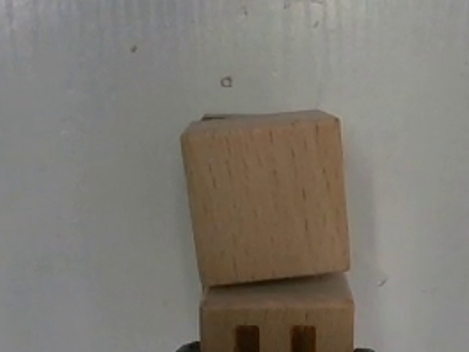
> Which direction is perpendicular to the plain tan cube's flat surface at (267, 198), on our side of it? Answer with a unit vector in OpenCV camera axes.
(0.00, 0.14, -0.99)
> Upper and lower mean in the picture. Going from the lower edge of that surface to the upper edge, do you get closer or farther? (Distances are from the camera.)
closer
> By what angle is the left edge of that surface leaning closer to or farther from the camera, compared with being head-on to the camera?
3° closer
